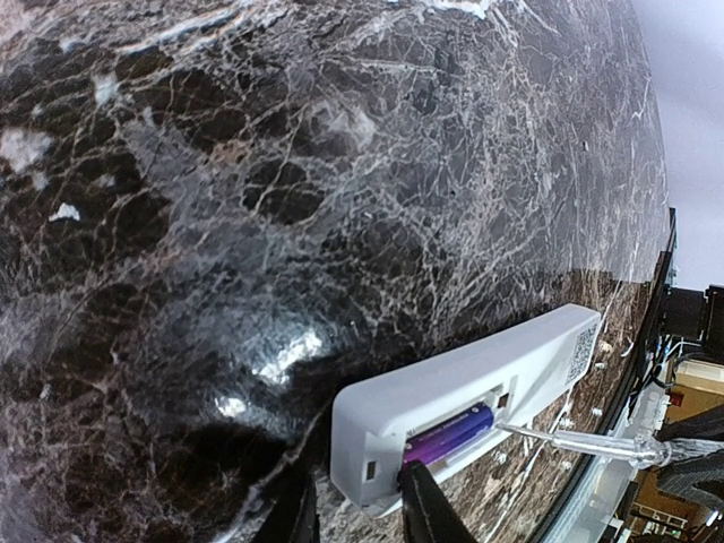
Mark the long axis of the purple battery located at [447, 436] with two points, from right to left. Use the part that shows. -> [492, 412] and [401, 459]
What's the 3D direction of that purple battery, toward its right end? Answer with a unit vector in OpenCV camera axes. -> [0.82, -0.09, 0.57]
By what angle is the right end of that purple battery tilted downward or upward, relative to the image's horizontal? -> Up by 27 degrees
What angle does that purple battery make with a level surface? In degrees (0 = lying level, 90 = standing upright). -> 3 degrees
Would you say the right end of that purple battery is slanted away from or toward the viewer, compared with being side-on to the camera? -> Away
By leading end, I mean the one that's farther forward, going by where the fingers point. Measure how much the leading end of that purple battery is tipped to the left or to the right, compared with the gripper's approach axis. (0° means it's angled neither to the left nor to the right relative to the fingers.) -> Right by 57 degrees
